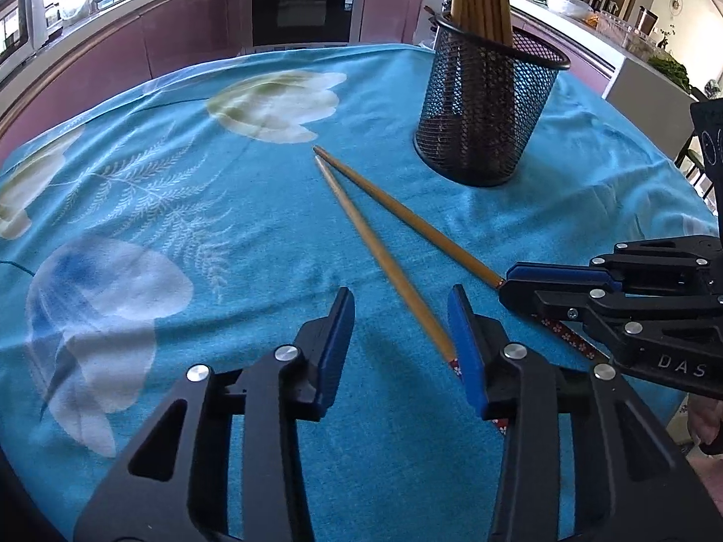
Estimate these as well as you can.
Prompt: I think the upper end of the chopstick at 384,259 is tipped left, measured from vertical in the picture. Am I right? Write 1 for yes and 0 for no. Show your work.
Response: Ends: upper 315,156; lower 456,358
Result: 1

